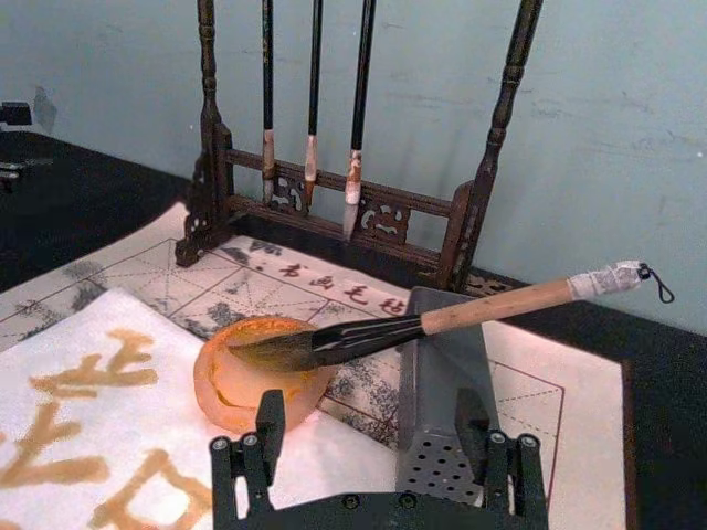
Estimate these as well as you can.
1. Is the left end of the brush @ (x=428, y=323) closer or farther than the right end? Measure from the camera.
farther
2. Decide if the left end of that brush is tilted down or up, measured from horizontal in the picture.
down
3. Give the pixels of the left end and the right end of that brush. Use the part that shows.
(x=232, y=368) and (x=649, y=270)
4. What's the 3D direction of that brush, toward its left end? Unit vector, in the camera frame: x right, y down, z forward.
x=-0.91, y=0.27, z=0.33
